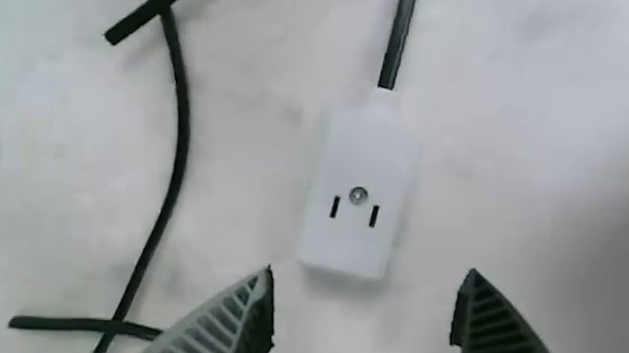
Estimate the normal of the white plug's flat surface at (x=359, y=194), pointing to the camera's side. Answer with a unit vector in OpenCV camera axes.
[-0.08, 0.18, -0.98]
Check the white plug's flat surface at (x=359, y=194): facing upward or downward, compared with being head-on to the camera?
downward
